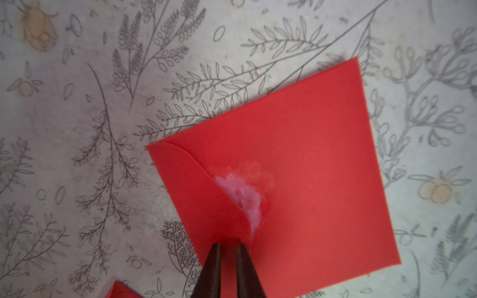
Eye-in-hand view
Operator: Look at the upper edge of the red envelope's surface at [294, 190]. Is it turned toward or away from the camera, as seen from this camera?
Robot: Toward the camera
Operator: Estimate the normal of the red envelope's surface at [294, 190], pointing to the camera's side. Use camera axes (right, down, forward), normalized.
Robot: x=0.01, y=0.13, z=-0.99
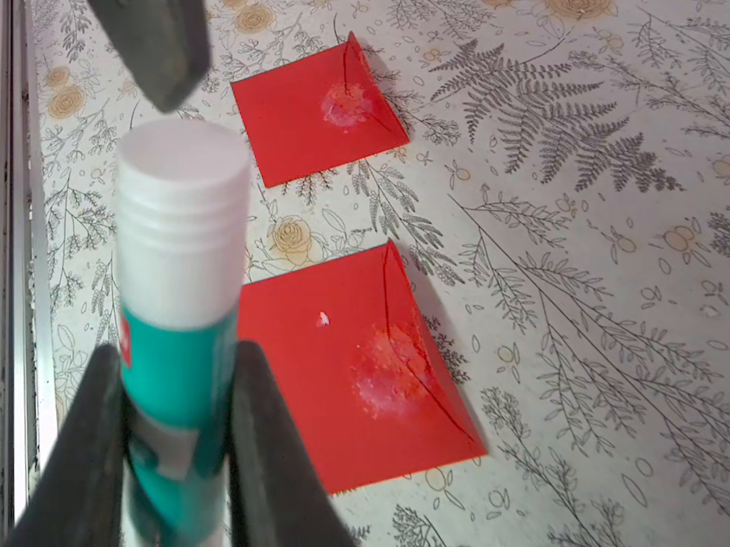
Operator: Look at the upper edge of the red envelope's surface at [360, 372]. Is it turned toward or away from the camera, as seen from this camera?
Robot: Away from the camera
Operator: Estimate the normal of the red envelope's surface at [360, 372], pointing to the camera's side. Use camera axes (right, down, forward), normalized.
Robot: x=0.01, y=-0.40, z=-0.92
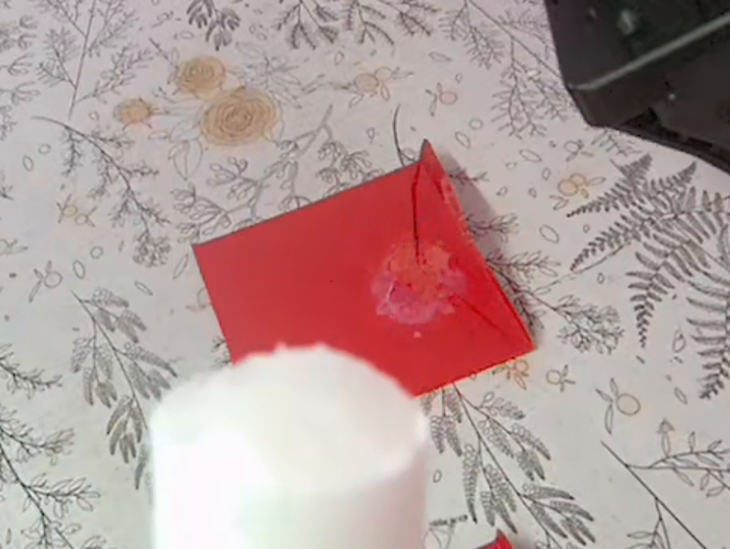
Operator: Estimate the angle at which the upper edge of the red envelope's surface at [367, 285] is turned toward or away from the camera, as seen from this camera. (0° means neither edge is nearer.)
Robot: 40 degrees away from the camera
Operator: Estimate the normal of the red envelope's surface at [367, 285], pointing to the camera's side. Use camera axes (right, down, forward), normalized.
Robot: x=-0.09, y=-0.65, z=-0.76
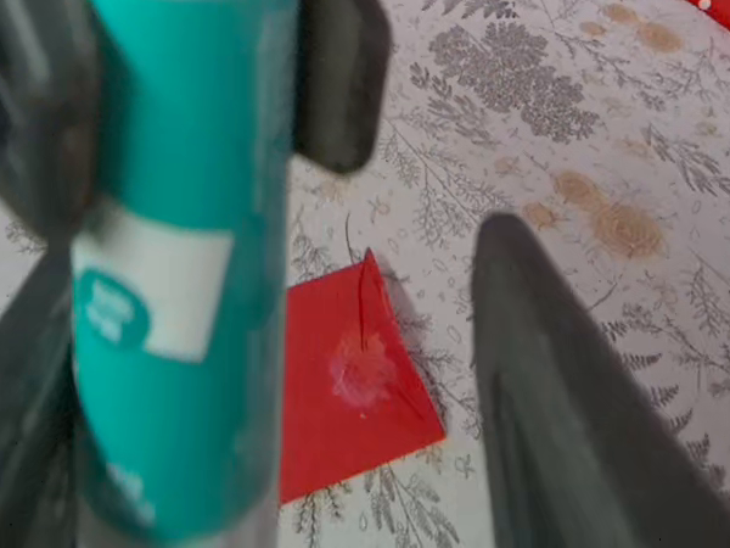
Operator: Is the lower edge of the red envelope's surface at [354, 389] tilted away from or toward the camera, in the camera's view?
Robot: Toward the camera
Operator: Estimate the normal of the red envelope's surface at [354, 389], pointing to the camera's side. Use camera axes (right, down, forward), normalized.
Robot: x=0.00, y=-0.65, z=-0.76
